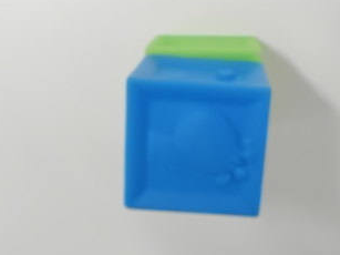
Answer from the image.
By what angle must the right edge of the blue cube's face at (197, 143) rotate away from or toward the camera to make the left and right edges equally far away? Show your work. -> Normal (right, down, forward): [-0.07, 0.24, -0.97]
Result: Turn it away from the camera by 2°.
